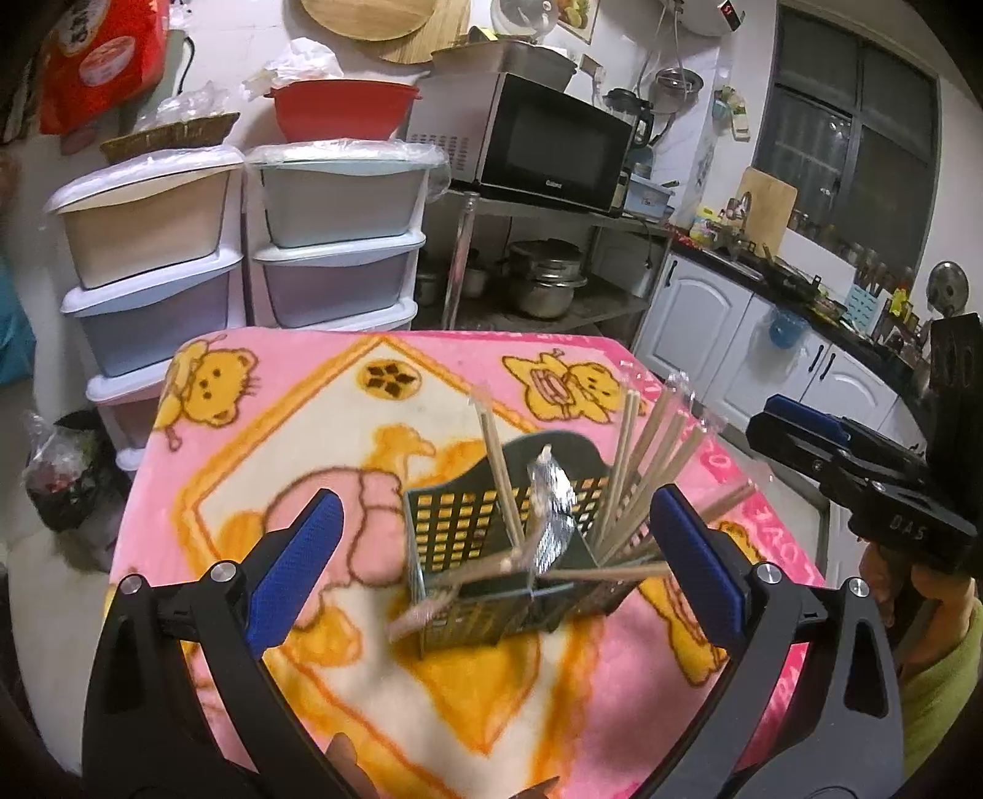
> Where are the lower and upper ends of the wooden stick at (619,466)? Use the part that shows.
(599,541) and (634,389)
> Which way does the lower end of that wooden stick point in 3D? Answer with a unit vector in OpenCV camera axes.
(-0.12, 0.97, 0.21)
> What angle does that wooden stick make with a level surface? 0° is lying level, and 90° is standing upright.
65°
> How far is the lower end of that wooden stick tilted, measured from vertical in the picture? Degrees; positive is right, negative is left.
-13
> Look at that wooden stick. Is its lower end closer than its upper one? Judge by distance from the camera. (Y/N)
N
